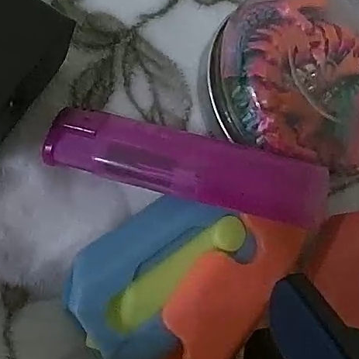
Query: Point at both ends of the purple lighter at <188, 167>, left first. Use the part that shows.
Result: <46, 127> and <329, 206>
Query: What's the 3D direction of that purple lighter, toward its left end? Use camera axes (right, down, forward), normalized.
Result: x=-0.96, y=-0.27, z=0.01
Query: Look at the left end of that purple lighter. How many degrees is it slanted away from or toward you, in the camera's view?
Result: 0 degrees
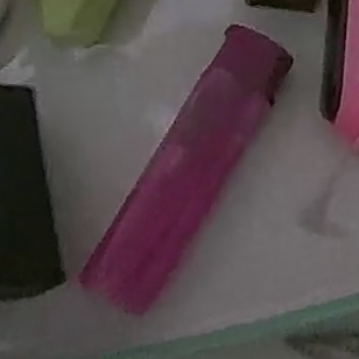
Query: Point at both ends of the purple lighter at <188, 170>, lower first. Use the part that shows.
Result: <109, 303> and <263, 34>
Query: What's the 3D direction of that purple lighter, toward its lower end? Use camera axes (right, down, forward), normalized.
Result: x=-0.49, y=0.86, z=-0.14
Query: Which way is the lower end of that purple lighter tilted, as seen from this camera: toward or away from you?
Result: toward
